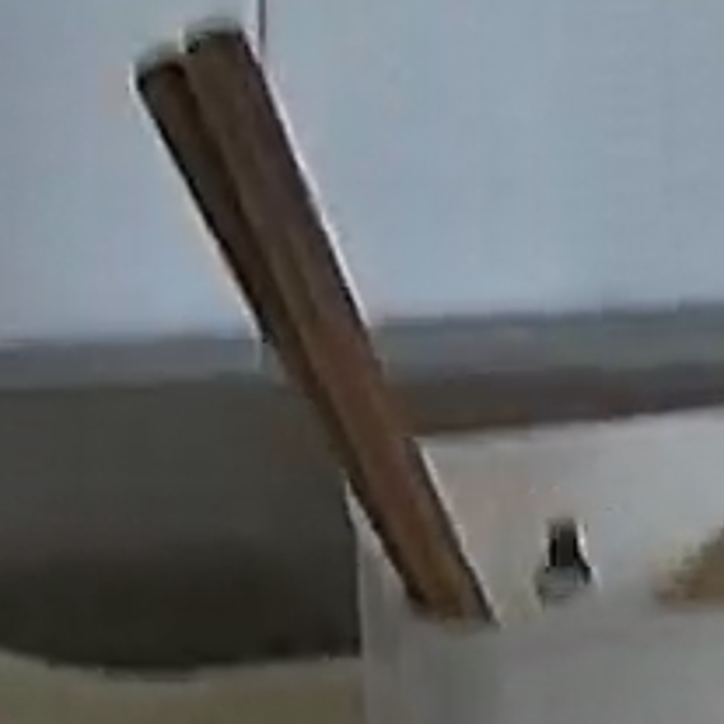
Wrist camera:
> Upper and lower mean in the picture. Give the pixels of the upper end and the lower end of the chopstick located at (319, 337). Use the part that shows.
(184, 39) and (466, 630)
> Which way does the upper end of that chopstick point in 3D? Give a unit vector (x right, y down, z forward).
x=-0.33, y=-0.69, z=-0.65
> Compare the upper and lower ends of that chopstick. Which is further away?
Lower.
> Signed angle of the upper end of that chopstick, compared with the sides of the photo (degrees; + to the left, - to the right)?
26
